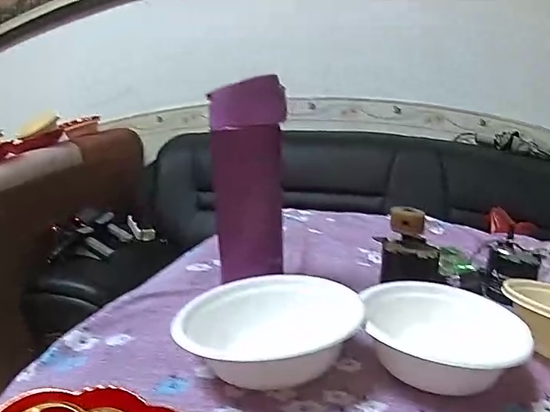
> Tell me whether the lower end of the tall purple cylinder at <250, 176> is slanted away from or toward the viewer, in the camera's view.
away
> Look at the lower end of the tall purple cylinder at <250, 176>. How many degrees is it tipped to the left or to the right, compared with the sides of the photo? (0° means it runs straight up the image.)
right by 1°
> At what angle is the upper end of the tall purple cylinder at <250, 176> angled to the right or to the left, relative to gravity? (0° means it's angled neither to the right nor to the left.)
right by 1°
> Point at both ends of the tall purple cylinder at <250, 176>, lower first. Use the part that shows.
<252, 280> and <248, 75>
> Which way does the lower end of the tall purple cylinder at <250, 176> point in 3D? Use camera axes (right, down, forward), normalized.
[0.00, 0.97, 0.23]
